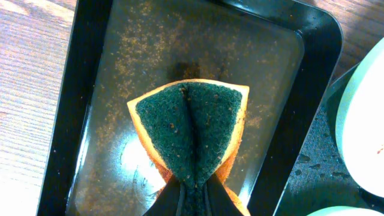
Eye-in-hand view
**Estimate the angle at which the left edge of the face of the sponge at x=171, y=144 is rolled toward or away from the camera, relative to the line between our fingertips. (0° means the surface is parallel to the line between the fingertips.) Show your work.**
Normal (right, down, forward): (-0.04, -0.40, -0.92)
Line between the fingertips: (1.00, 0.01, -0.01)
Result: 2° away

